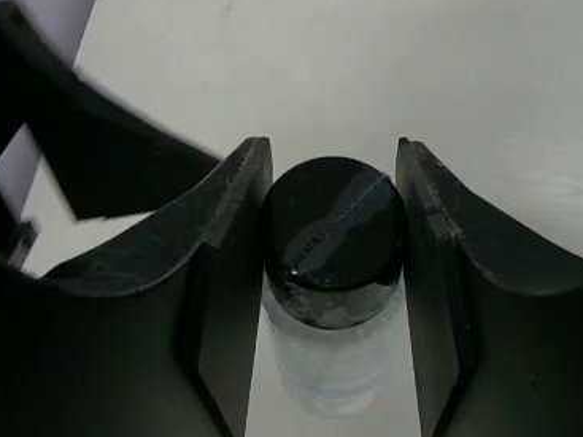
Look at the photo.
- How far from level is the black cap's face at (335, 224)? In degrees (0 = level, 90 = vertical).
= 44 degrees
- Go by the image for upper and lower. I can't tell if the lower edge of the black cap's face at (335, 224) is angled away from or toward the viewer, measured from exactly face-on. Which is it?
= Toward
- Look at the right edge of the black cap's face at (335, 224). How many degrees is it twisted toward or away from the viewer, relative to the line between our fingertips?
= 1 degree away
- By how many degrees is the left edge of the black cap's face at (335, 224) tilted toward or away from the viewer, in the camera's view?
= 0 degrees
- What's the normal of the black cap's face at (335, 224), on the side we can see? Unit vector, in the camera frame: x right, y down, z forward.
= (-0.05, -0.53, -0.85)
